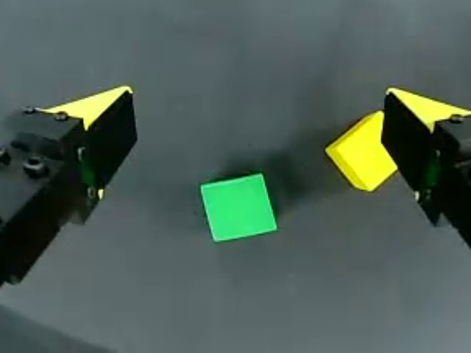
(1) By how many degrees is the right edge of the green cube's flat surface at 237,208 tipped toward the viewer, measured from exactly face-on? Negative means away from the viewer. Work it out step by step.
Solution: Normal (right, down, forward): [-0.04, 0.06, -1.00]
Result: 2
